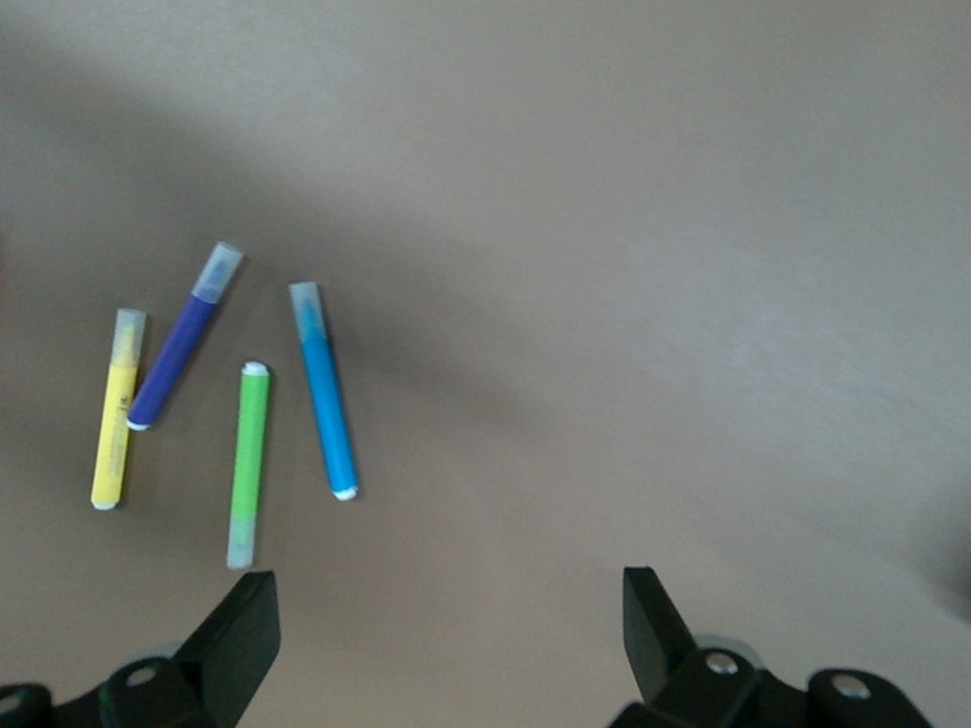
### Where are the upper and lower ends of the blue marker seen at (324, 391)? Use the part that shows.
(301, 282) and (348, 500)

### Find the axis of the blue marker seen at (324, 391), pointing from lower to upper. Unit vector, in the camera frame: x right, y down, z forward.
x=-0.19, y=-0.98, z=-0.07

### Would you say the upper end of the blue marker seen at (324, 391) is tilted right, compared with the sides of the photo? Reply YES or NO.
NO

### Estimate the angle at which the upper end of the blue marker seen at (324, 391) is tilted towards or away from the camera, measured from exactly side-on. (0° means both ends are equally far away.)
4 deg towards

